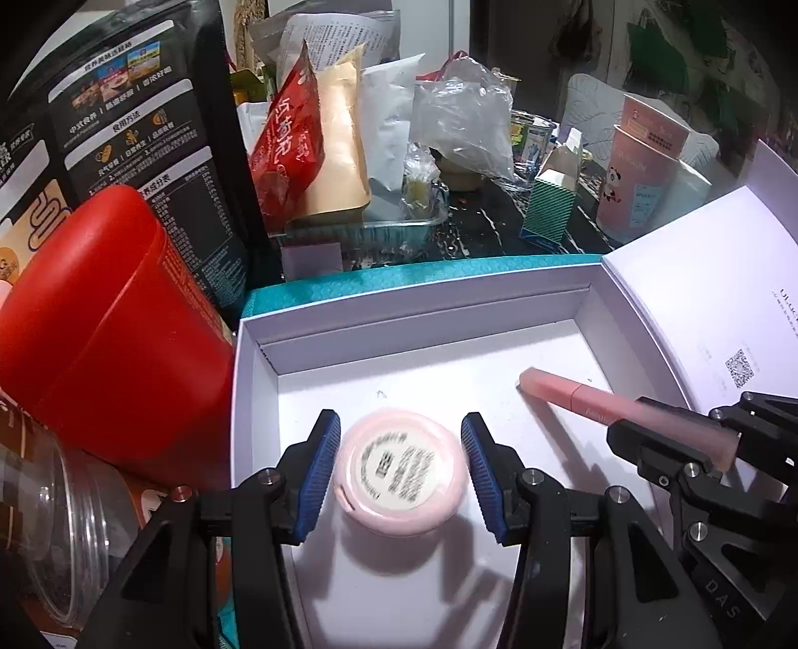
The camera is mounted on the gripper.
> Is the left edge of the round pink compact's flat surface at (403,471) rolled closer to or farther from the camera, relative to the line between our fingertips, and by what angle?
closer to the camera by 1 degree
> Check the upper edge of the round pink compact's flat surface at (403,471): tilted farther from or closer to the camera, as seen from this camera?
farther from the camera
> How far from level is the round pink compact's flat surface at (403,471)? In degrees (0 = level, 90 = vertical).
5 degrees
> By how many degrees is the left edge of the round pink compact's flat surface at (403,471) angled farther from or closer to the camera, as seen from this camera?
closer to the camera by 3 degrees
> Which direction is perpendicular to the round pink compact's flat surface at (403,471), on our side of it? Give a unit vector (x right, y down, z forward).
x=0.04, y=-0.65, z=-0.76
